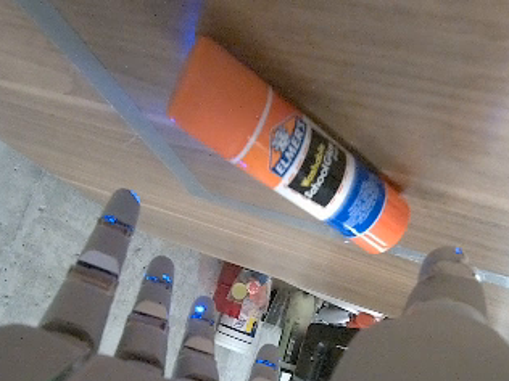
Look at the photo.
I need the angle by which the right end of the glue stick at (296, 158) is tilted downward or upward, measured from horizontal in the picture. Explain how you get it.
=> Ends: right (401, 237); left (181, 72)
Result: Down by 37°
